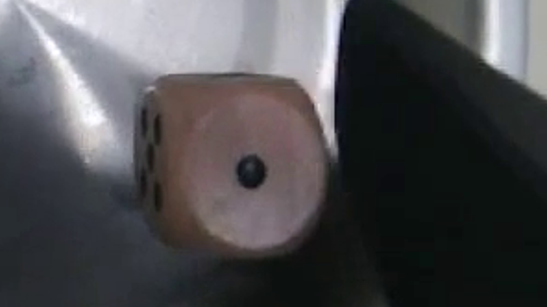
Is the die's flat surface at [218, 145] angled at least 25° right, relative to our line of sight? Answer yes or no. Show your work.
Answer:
Normal (right, down, forward): (0.34, 0.09, -0.93)
Result: No.
